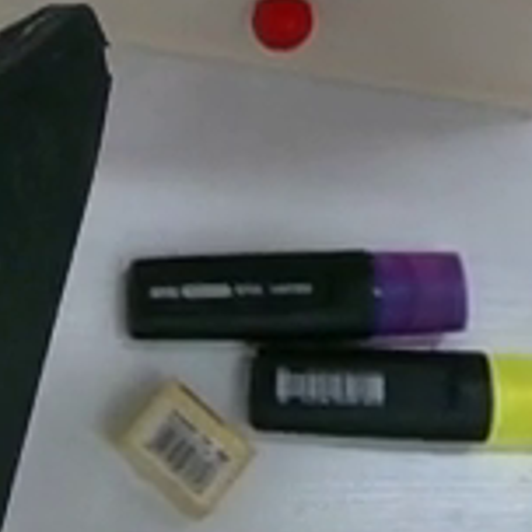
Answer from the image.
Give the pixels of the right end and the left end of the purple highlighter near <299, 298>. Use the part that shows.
<467, 296> and <126, 300>
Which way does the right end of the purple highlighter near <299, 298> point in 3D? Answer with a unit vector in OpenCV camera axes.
(0.97, 0.01, 0.26)
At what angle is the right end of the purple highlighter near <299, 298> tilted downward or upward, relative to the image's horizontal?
1° up
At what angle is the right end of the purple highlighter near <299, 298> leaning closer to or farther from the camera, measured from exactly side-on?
17° farther
